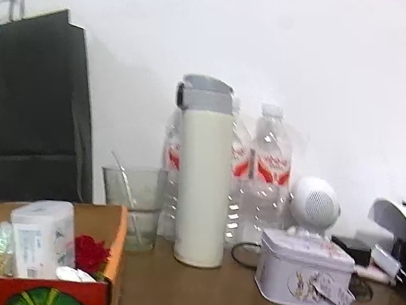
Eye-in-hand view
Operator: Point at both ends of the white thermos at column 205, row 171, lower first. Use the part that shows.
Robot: column 196, row 267 and column 208, row 75
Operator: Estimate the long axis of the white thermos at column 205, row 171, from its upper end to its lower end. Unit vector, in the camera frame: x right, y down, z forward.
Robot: (-0.09, 1.00, 0.03)
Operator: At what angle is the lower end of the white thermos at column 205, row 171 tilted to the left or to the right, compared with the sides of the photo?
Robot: 4 degrees left.
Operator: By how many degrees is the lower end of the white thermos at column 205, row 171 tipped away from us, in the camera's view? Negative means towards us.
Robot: 5
